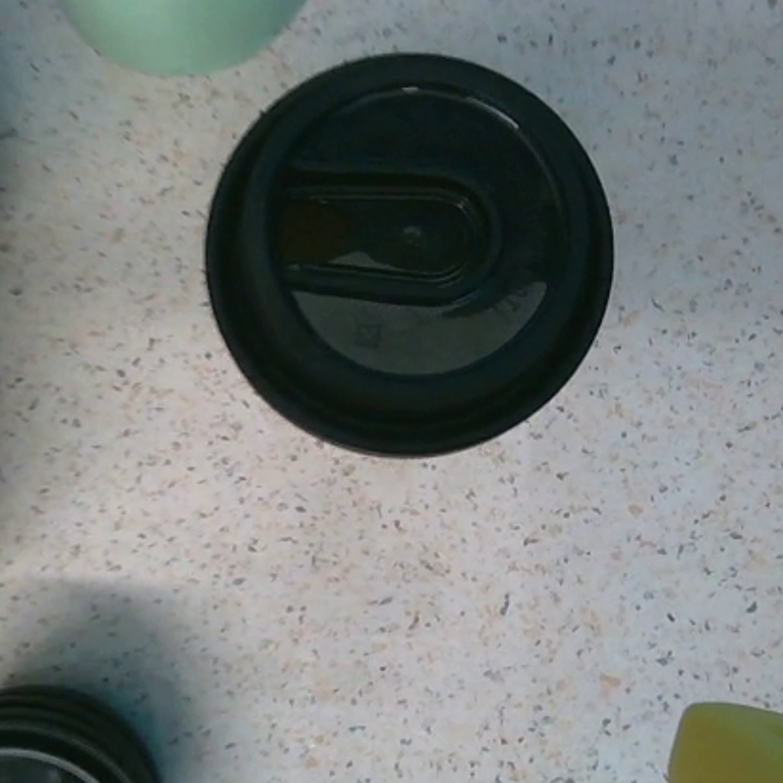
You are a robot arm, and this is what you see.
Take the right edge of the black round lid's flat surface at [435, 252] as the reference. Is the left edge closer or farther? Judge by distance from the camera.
closer

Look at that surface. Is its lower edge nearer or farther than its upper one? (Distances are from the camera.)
nearer

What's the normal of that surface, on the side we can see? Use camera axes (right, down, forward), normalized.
(0.12, -0.13, -0.98)

